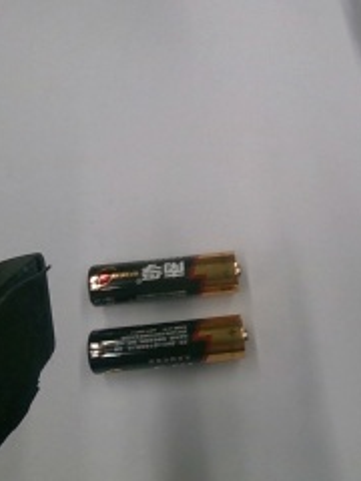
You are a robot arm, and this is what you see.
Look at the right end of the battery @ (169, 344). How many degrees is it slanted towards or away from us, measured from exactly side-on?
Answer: 5 deg towards
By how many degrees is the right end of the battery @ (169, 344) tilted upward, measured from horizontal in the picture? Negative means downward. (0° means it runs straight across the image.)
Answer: 7
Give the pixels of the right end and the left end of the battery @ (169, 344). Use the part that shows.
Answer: (246, 335) and (88, 354)
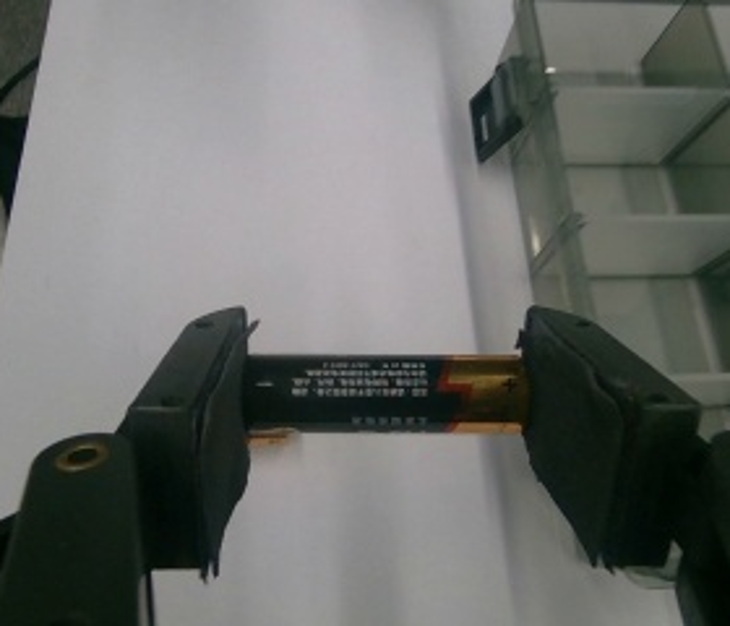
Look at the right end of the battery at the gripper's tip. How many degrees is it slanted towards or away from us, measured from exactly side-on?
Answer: 2 deg away
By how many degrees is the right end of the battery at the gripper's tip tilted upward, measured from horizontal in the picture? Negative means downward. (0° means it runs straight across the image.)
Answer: 0
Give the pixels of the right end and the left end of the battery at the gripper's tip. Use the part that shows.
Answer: (528, 395) and (243, 393)
